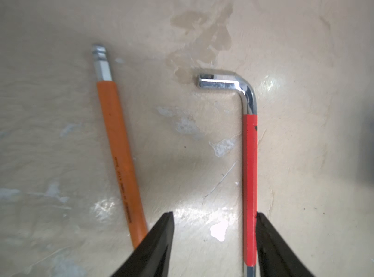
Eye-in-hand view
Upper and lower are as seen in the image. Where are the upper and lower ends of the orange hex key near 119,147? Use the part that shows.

97,44 and 141,245

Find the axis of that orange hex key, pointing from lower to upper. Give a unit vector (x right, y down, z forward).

x=-0.18, y=-0.98, z=-0.11

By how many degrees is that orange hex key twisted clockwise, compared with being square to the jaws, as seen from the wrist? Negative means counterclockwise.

-10

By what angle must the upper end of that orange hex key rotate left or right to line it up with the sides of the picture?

Turn it 12° right.

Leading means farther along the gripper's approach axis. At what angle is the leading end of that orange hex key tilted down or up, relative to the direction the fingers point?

70° up.

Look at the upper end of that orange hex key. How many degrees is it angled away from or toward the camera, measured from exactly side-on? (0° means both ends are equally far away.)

6° toward the camera.

